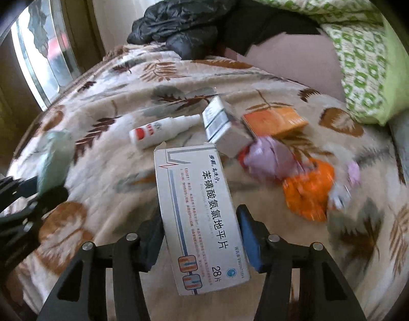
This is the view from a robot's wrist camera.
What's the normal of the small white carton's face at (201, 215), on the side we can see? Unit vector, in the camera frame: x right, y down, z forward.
(0.28, -0.48, -0.83)
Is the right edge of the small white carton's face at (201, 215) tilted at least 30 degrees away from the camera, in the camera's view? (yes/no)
no
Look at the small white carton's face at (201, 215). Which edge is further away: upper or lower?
the upper edge
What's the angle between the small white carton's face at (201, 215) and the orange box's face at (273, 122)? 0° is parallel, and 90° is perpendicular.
20 degrees
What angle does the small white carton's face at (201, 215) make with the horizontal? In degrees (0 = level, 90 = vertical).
18 degrees
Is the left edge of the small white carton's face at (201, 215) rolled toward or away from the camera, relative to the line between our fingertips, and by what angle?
toward the camera by 15 degrees
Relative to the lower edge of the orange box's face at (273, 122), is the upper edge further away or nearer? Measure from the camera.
further away
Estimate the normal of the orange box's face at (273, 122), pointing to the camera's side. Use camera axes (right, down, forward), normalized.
(-0.05, -0.59, -0.81)
